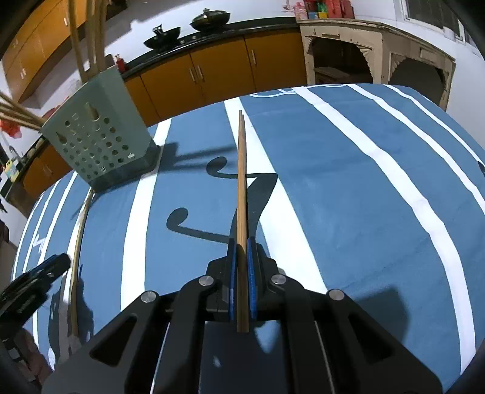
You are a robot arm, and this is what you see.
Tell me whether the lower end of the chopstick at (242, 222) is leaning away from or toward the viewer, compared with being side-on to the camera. toward the viewer
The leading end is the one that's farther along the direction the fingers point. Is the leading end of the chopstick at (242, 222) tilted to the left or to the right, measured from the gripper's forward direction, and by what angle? 0 deg
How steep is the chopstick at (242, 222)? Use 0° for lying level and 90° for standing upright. 3 deg
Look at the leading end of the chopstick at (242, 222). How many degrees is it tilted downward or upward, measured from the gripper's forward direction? upward by 33 deg
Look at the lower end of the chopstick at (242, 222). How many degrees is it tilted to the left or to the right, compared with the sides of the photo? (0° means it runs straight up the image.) 0 deg
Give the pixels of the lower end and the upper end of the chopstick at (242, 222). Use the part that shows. (243, 332) and (241, 110)
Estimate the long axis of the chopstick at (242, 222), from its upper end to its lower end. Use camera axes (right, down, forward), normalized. [0.01, 0.74, -0.67]
